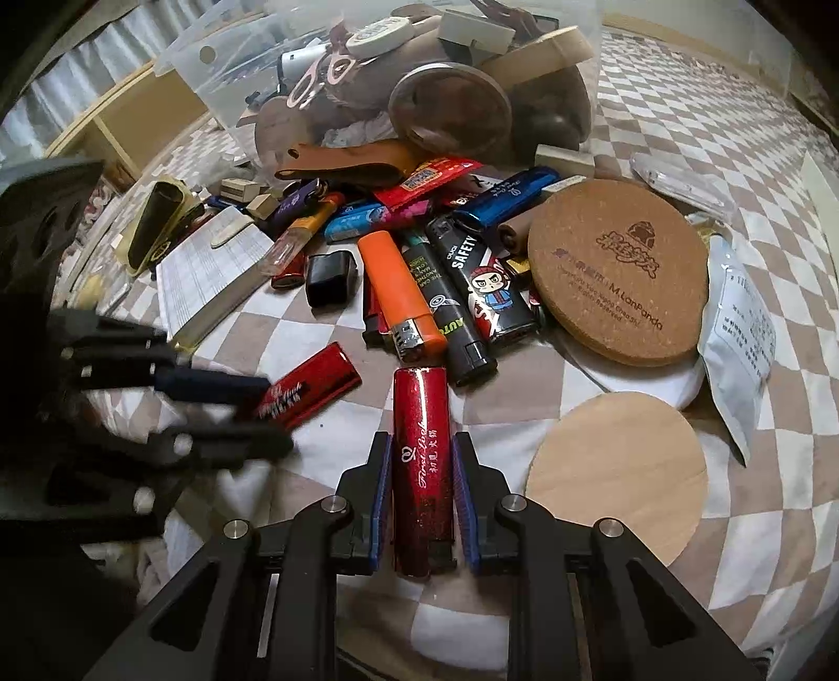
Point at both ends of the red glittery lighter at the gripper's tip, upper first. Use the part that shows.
[420, 367] and [421, 577]
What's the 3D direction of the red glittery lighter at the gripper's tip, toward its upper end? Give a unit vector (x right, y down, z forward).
[0.00, -0.90, 0.44]
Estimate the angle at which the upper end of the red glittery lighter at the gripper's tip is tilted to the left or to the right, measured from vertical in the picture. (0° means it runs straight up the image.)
0 degrees
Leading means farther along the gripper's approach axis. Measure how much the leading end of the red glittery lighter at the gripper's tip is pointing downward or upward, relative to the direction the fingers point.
up by 52 degrees
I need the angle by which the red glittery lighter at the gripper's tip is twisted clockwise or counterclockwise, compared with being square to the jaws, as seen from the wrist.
CCW by 1 degree
